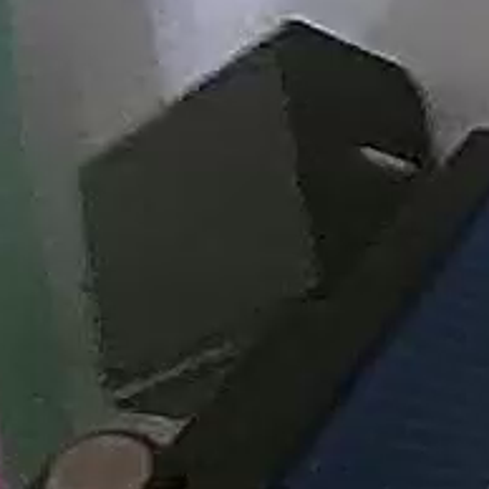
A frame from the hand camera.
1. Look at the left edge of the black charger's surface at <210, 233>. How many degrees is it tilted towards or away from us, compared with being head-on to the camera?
52 degrees away from us
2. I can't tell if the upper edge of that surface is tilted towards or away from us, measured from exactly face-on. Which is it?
away from us
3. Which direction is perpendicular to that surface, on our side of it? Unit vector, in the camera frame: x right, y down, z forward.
[-0.76, -0.14, -0.63]
